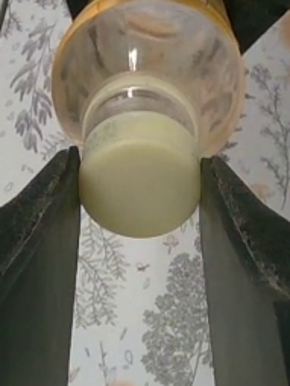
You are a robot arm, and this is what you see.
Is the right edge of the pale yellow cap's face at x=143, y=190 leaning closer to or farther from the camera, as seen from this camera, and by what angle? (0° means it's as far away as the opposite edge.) farther by 1 degree
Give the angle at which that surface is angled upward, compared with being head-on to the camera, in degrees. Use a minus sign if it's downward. -32
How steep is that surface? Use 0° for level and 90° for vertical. 46 degrees
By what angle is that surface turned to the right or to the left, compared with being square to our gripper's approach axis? right by 1 degree
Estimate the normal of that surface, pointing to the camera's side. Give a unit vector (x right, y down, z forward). x=0.01, y=0.53, z=-0.85
